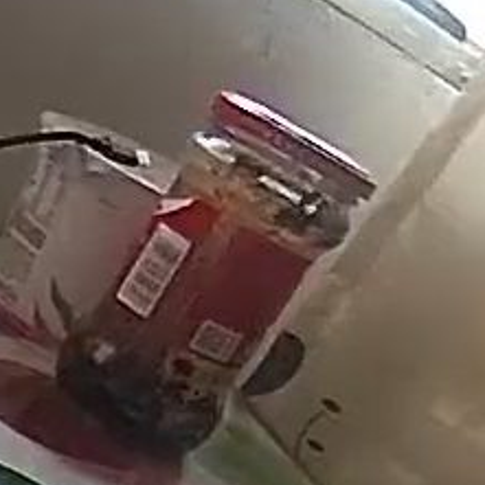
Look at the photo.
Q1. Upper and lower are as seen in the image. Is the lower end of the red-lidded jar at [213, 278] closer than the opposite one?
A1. No.

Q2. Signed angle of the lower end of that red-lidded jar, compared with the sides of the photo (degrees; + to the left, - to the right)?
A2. 33

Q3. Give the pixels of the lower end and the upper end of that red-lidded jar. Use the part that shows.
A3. [117, 428] and [310, 131]

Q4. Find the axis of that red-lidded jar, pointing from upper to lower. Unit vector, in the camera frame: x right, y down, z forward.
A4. [-0.53, 0.84, 0.11]

